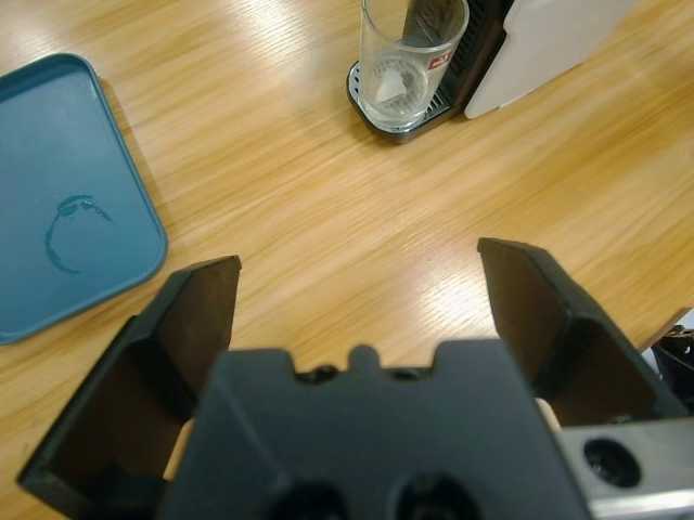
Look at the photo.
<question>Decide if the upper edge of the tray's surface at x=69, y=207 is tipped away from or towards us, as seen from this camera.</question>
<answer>Away from us</answer>
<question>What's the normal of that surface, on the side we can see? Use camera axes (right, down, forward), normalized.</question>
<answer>(0.07, -0.22, -0.97)</answer>
